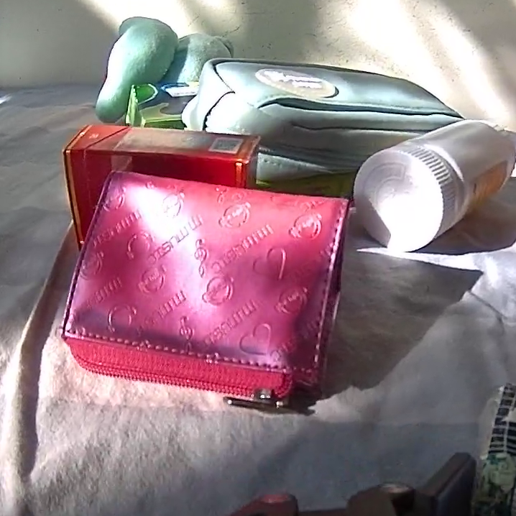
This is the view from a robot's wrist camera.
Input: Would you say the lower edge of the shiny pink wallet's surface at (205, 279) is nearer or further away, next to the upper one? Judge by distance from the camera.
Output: Nearer.
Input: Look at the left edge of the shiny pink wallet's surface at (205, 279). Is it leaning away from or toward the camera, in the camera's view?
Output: Away from the camera.
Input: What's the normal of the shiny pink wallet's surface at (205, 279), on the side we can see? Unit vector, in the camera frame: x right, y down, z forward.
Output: x=-0.13, y=-0.34, z=-0.93
